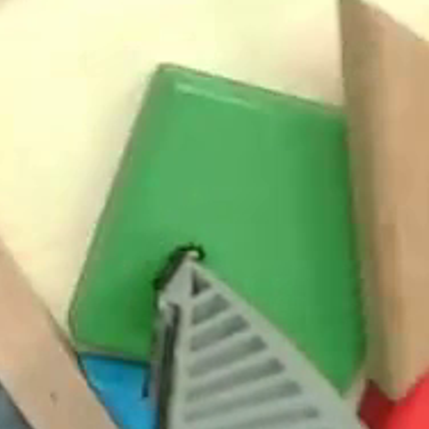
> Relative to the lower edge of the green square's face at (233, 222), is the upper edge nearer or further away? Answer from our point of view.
nearer
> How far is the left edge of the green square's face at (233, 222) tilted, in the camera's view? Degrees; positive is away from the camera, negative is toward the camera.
-14
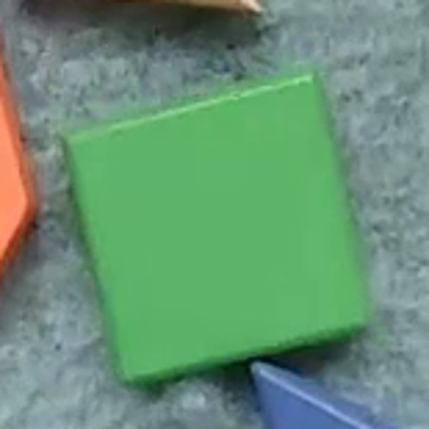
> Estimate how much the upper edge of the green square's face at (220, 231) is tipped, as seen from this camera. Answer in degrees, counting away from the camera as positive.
-2
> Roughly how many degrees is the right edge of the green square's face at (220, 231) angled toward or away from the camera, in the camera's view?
2 degrees toward
